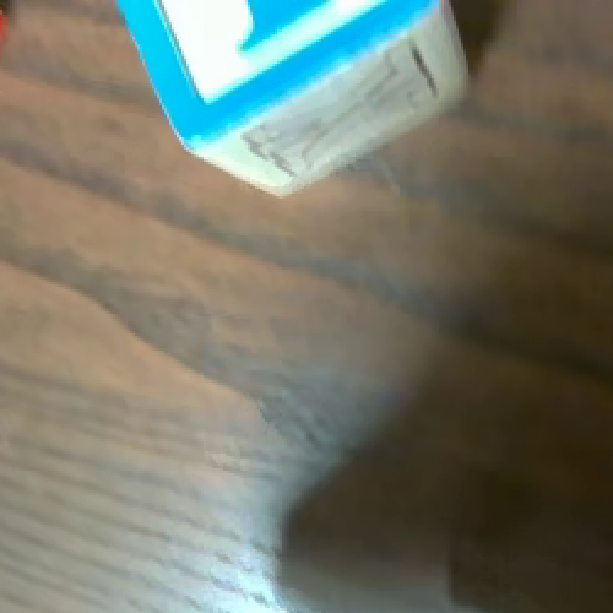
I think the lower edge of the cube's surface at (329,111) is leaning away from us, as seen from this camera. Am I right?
yes
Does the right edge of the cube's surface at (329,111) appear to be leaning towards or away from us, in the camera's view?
away
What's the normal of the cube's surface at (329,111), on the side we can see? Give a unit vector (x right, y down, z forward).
[0.40, 0.91, -0.14]
